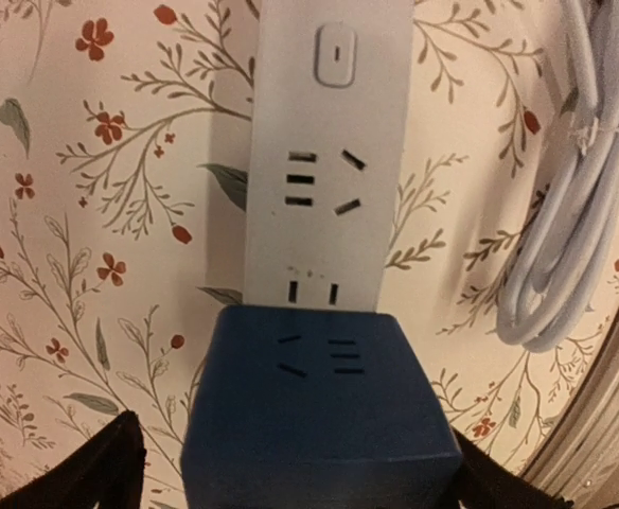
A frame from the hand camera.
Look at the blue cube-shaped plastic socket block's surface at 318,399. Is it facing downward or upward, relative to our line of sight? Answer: up
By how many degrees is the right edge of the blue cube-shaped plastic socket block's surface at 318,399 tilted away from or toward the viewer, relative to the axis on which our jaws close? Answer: 4 degrees away
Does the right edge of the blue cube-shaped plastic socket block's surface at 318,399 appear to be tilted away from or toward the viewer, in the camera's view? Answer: away
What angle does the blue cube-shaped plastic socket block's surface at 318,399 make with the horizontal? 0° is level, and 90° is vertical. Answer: 89 degrees
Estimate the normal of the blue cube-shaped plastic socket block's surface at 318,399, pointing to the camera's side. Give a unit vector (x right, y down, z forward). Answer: [0.10, -0.93, -0.36]
